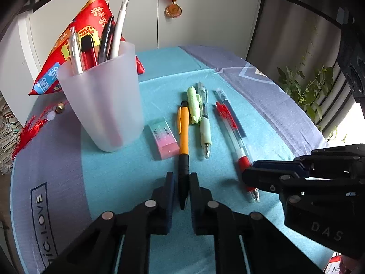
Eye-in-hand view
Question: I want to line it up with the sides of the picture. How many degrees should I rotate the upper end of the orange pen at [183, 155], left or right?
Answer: 0°

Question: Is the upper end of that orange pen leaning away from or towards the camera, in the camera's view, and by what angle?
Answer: away by 34°

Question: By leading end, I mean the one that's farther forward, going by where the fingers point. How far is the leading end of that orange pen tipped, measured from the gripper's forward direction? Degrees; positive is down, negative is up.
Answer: -41

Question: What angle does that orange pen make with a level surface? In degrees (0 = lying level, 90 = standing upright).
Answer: 0°

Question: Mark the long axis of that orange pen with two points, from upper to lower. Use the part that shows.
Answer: [183, 100] and [183, 210]

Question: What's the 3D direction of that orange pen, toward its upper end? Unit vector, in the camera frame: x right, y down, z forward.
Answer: [0.00, -0.81, 0.59]

